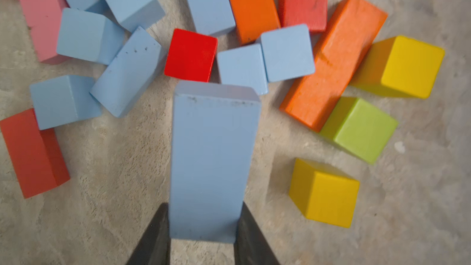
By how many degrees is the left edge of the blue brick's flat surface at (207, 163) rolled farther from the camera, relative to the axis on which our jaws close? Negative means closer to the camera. 2
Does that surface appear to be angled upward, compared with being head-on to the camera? no
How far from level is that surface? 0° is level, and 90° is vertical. 16°
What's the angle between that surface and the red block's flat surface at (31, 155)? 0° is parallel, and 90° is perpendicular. 17°
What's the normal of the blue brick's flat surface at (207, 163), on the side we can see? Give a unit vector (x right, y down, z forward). x=0.11, y=0.47, z=-0.88
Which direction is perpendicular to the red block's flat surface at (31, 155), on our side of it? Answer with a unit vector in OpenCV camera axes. x=0.13, y=0.18, z=-0.97
